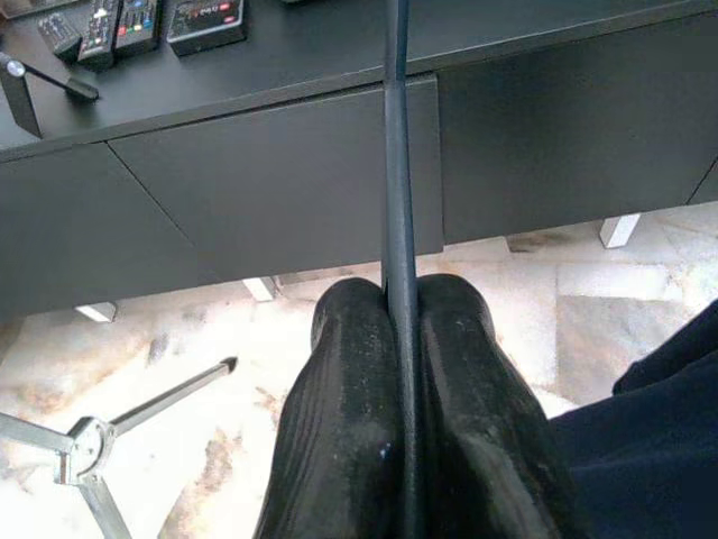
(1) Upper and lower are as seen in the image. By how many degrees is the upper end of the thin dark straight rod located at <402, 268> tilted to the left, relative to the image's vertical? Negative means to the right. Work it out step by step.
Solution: Ends: upper <388, 0>; lower <415, 538>
Result: 3
